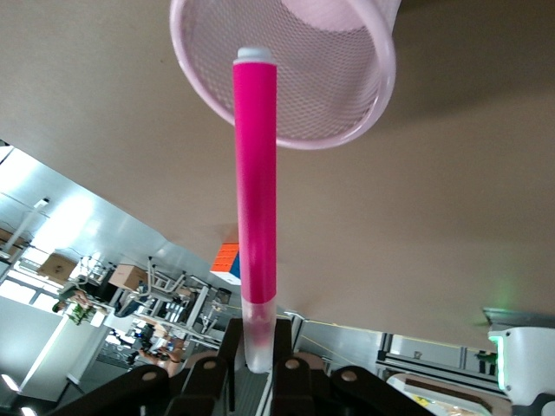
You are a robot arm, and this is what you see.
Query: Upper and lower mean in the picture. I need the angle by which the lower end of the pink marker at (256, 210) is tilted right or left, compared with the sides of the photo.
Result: 1 deg right.
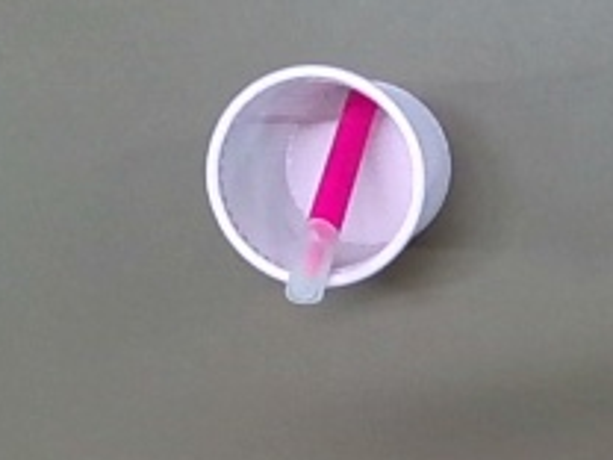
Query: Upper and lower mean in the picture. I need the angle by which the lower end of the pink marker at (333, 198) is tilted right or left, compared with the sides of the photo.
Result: 17 deg left.
